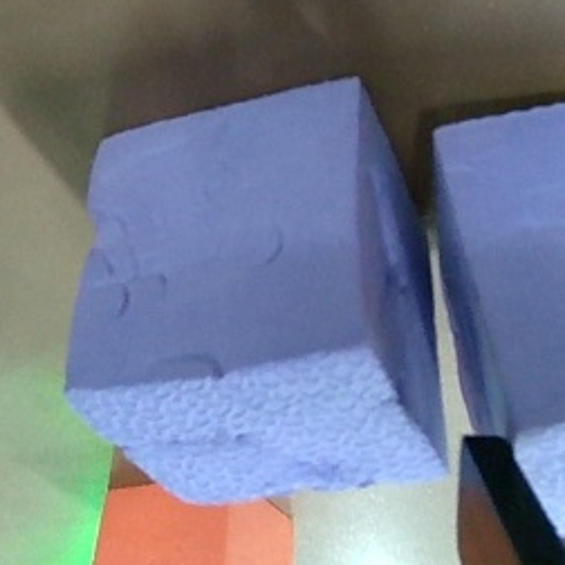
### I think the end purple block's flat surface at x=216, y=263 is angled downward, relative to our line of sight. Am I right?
No.

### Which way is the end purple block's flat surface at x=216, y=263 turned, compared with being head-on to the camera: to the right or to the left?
Left.

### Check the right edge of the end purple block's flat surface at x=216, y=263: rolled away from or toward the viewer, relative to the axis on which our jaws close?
Toward.

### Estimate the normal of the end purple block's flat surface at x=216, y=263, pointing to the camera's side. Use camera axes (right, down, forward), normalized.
x=-0.32, y=-0.47, z=-0.82

